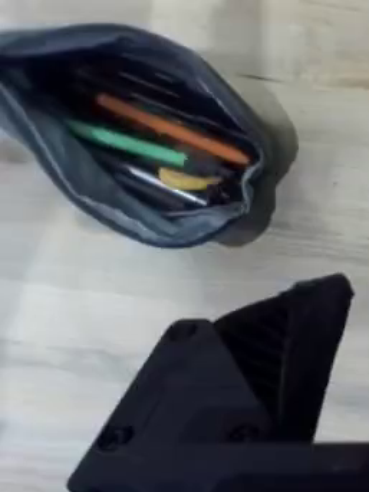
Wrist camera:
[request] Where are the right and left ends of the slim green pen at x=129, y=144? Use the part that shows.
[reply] x=187, y=161 and x=65, y=124
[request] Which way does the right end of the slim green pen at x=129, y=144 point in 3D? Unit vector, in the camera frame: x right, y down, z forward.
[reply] [0.85, 0.29, -0.45]
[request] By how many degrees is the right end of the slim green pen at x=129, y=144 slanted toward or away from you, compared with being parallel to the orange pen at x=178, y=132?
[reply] 0 deg.
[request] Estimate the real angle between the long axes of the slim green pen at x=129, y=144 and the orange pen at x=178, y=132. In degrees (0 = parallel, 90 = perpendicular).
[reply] 6 deg.
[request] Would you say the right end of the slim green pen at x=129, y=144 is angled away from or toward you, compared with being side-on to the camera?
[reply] Toward.
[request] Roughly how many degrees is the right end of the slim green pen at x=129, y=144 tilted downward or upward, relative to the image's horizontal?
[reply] 17 deg down.
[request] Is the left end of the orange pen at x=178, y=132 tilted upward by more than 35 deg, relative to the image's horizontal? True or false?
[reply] False.
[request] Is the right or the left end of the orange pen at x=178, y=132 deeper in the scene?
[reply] Left.
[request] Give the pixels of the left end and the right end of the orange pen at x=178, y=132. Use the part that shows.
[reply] x=95, y=98 and x=249, y=162
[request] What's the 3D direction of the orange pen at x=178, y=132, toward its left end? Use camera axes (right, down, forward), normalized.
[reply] [-0.81, -0.38, 0.44]
